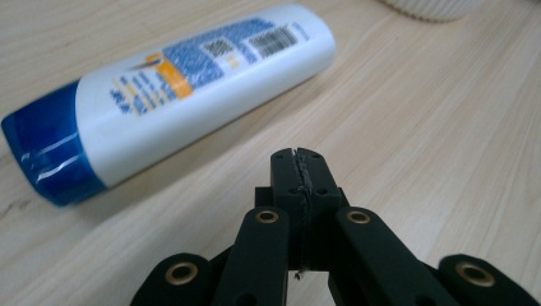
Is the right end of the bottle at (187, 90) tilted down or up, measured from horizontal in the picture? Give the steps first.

Ends: right (328, 25); left (19, 169)
Result: Up.

